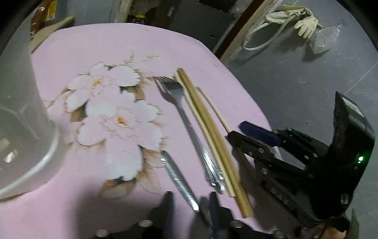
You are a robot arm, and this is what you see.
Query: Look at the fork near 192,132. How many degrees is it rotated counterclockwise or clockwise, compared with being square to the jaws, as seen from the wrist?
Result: 27° CCW
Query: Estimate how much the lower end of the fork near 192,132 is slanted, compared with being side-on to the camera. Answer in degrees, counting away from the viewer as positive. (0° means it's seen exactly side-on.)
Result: -23
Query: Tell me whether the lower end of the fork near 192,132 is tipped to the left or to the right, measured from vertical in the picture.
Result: right
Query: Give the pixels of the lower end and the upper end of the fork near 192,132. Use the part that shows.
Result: 221,193 and 161,72
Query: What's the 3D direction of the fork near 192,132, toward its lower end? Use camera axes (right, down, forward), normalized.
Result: [0.42, 0.81, -0.40]
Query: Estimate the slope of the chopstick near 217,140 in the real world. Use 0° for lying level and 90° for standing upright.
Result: 0°
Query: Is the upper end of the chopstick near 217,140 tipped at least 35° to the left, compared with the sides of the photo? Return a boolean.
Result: false
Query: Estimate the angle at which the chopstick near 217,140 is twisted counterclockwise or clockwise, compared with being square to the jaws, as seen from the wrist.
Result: 24° CCW
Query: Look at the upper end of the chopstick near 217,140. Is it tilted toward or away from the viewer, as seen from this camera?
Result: away
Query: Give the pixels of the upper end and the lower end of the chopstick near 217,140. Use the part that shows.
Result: 179,68 and 248,216
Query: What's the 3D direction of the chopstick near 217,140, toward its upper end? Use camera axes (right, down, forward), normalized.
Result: [-0.35, -0.80, 0.50]
